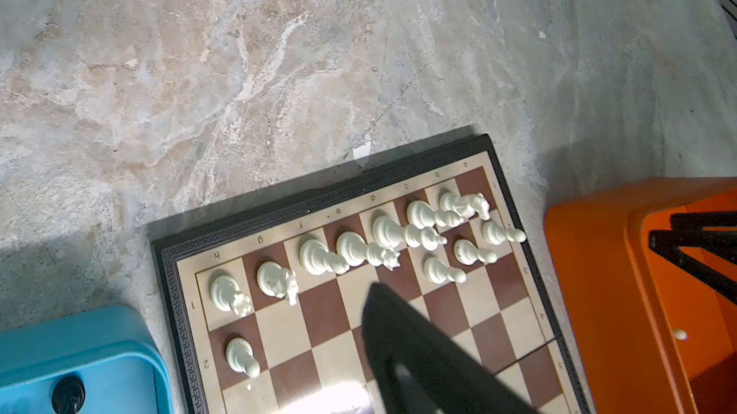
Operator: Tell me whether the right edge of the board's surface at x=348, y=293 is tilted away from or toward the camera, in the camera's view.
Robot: Away.
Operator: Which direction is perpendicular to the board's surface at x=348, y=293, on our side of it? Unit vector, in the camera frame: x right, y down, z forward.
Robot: x=0.64, y=0.01, z=-0.77
